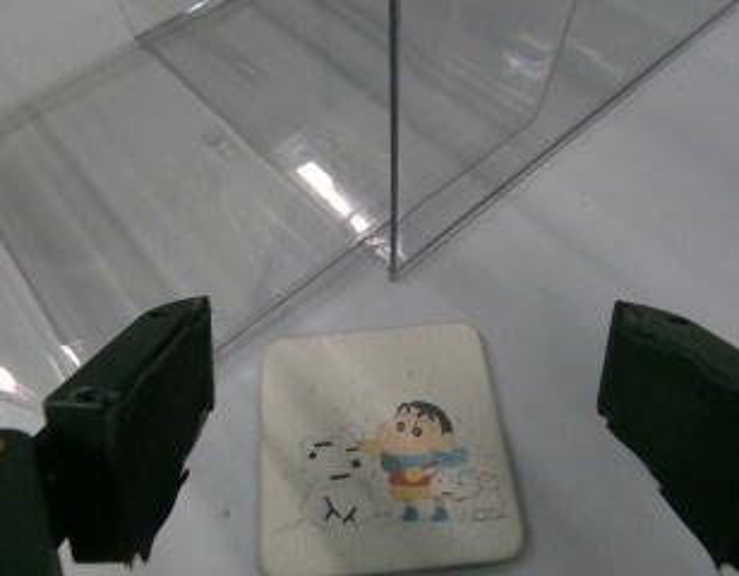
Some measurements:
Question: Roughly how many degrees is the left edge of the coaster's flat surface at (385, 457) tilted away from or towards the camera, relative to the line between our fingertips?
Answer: 4° away

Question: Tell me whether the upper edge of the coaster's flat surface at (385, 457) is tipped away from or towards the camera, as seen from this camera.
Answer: away

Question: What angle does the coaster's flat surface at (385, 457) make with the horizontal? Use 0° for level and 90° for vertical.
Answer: 2°

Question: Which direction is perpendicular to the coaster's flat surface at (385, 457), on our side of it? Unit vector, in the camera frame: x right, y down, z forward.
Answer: (-0.04, -0.52, -0.85)

